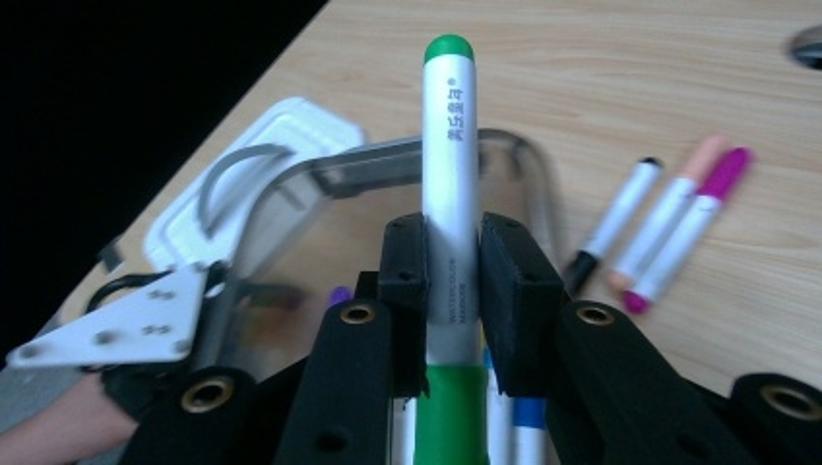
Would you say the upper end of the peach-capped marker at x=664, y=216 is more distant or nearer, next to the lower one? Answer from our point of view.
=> more distant
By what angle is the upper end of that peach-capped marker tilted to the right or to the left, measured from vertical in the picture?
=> 34° right
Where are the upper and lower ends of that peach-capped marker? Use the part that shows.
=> x=719, y=134 and x=614, y=290
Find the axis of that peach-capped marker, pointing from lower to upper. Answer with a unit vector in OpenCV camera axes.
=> [0.62, -0.76, 0.18]
